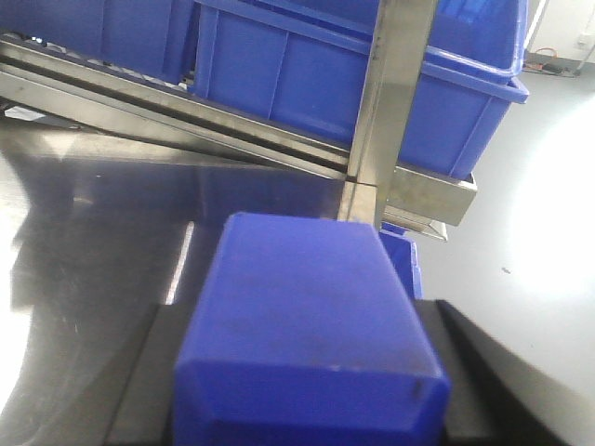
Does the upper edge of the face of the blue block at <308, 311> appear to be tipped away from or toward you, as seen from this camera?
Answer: Away.
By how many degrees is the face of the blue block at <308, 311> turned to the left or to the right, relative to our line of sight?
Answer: Right by 5°.
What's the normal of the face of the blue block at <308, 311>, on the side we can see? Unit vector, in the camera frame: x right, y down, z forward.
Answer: (0.04, -0.90, -0.43)
